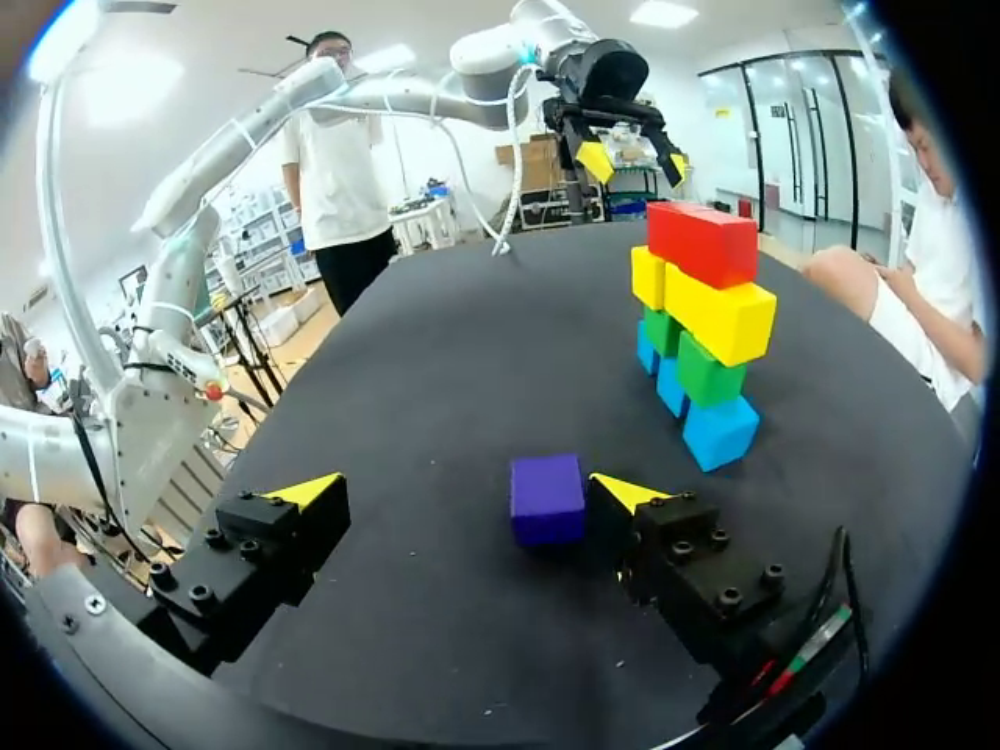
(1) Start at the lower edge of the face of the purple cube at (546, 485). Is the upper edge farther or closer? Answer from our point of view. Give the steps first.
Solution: Normal (right, down, forward): x=-0.17, y=-0.80, z=-0.58
Result: farther
